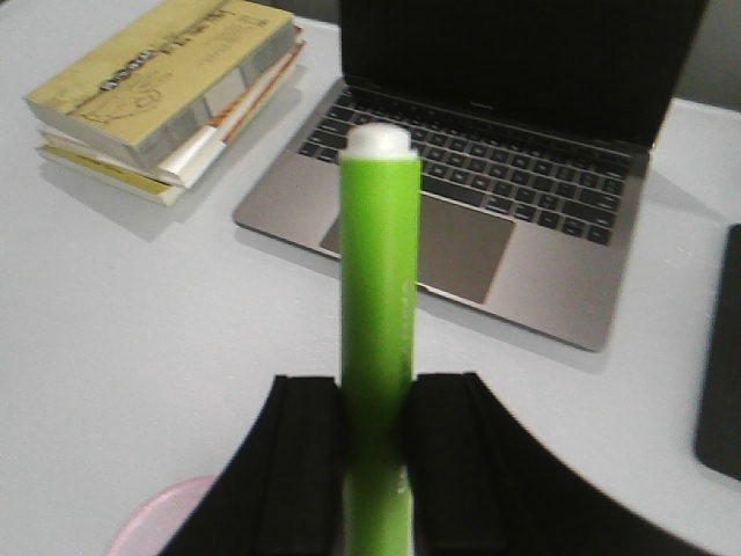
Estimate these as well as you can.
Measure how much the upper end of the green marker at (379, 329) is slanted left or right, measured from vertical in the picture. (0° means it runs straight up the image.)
1 degree right
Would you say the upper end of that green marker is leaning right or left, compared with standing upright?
Right
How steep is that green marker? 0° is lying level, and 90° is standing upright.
51 degrees
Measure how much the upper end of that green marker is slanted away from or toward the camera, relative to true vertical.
38 degrees away
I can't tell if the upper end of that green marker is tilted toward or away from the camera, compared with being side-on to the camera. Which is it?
Toward
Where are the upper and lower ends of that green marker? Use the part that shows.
(382, 124) and (376, 555)
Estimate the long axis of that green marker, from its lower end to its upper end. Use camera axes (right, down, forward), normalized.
x=0.01, y=-0.95, z=-0.30
